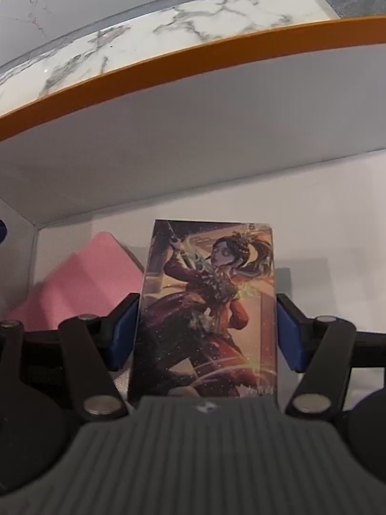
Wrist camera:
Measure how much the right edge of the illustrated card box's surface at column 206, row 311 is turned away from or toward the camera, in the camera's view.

0°

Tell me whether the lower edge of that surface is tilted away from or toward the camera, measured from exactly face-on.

toward

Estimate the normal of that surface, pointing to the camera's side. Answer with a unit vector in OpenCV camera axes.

[-0.04, -0.50, -0.87]

